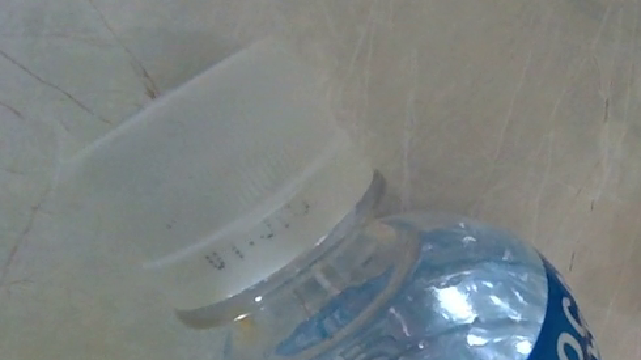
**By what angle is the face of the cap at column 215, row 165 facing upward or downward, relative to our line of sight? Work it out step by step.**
Normal (right, down, forward): [0.24, 0.11, -0.96]
Result: Down by 5 deg.

